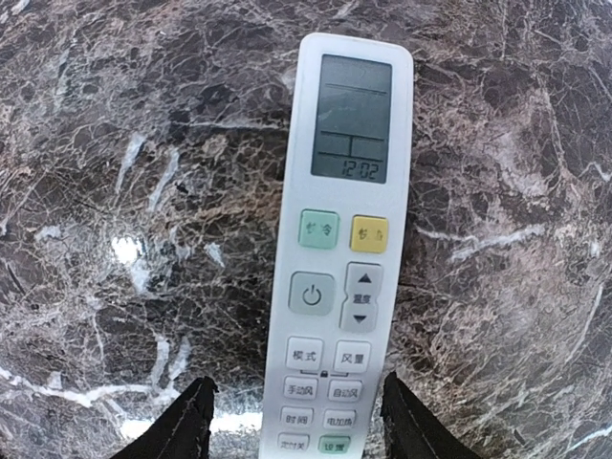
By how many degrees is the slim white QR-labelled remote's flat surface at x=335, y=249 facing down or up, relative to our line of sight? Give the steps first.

Normal (right, down, forward): [0.03, 0.02, -1.00]
Result: 5 deg down

